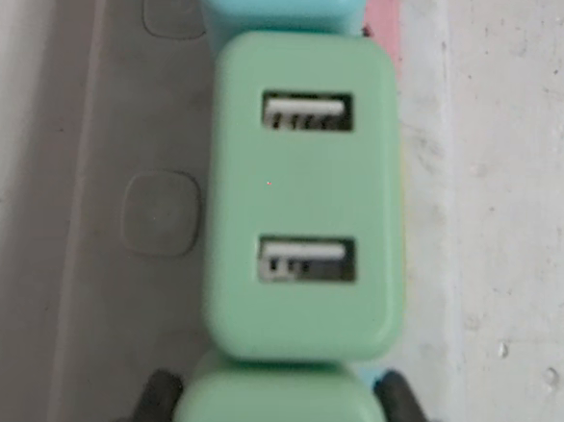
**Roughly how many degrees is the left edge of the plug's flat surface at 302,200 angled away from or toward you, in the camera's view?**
toward by 3°

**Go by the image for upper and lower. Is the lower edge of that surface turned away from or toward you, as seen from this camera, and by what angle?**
toward by 6°

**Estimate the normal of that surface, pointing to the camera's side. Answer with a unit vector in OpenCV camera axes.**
[0.02, -0.10, -1.00]

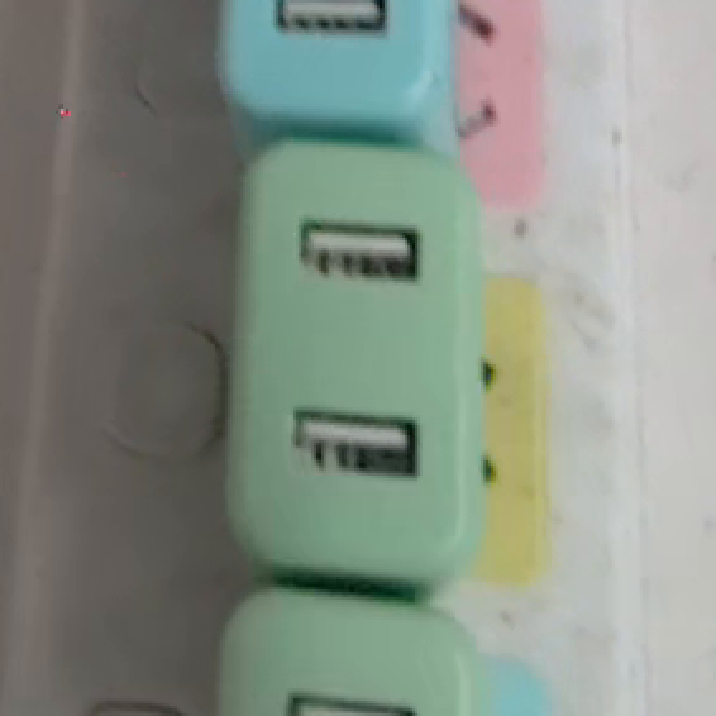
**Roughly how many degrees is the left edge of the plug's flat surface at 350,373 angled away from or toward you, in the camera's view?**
away by 1°

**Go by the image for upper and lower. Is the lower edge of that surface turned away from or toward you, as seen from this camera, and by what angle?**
toward by 5°

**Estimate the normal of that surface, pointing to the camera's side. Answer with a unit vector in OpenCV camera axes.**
[-0.01, -0.10, -1.00]

